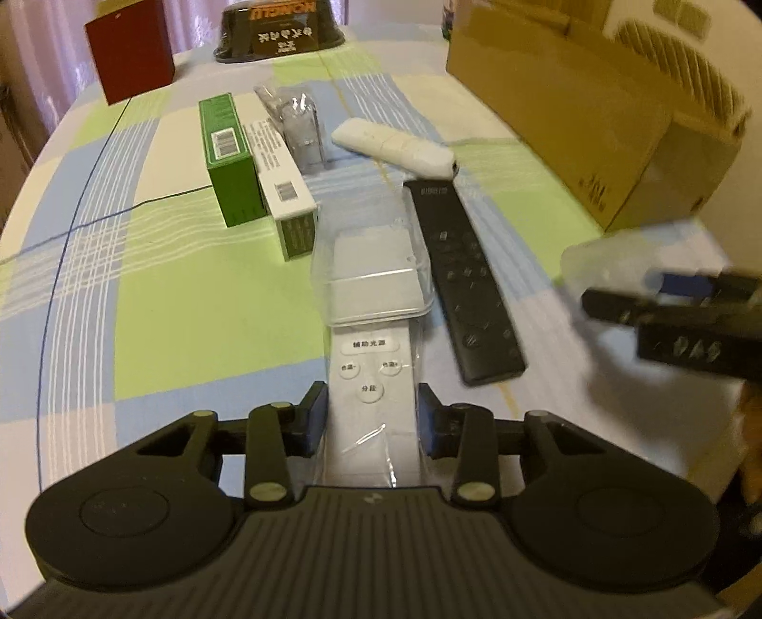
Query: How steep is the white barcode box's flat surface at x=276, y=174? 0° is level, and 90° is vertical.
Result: 1 degree
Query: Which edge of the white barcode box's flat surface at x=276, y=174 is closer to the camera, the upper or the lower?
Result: The lower edge
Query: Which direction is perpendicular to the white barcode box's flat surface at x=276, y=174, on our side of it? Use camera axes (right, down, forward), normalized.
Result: [0.07, -0.51, -0.86]
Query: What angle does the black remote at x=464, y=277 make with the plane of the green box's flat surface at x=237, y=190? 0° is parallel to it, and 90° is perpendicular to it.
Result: 76 degrees
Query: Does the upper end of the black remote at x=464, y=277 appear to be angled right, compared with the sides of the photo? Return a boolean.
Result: False
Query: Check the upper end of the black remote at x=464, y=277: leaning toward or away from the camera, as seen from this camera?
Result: Away from the camera
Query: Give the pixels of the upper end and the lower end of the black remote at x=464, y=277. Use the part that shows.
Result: x=426, y=173 and x=496, y=382
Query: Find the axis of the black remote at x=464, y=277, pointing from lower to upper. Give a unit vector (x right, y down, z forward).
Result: [-0.16, -0.86, 0.48]
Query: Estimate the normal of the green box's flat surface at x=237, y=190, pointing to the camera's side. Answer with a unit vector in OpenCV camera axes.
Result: [0.39, 0.78, -0.49]
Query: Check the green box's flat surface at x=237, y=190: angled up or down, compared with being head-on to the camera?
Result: Down
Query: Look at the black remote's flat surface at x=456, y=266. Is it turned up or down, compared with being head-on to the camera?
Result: Up
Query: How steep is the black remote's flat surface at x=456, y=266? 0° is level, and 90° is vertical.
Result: 1 degree
